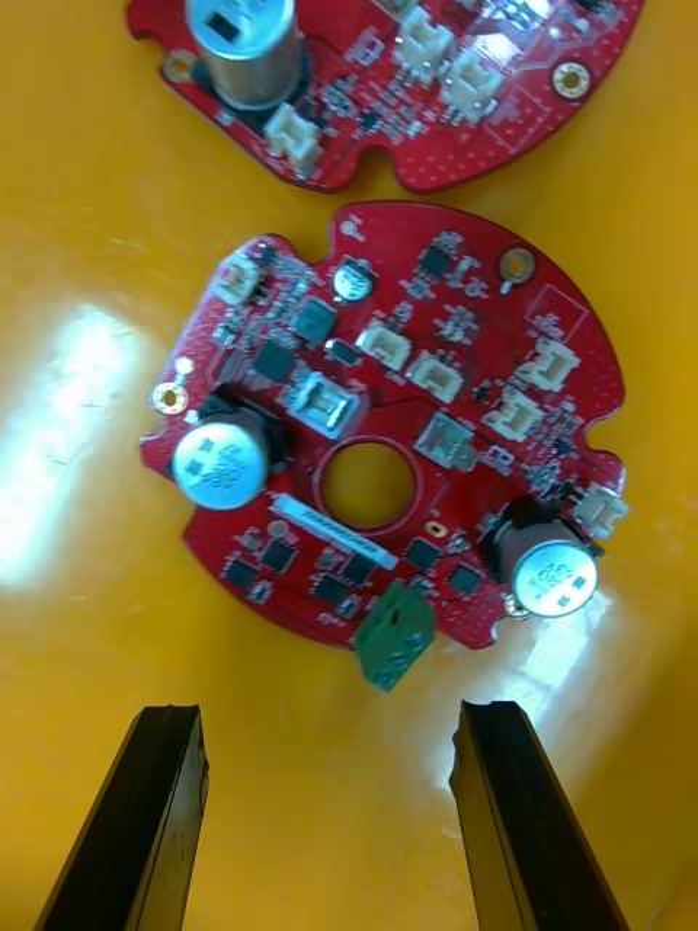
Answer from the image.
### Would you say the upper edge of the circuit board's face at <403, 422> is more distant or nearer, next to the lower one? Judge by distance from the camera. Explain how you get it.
Normal (right, down, forward): x=0.01, y=0.31, z=-0.95
Result: Nearer

